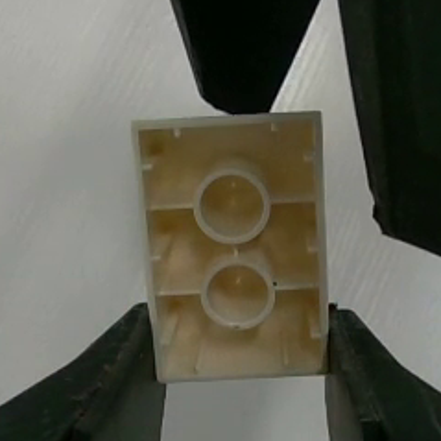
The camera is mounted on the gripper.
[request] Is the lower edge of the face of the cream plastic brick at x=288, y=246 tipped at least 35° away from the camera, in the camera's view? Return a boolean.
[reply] False
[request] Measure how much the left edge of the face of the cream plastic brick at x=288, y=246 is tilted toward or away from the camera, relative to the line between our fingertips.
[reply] 2° away.
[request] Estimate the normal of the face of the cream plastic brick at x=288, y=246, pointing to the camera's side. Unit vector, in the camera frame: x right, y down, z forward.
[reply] (-0.10, 0.21, -0.97)
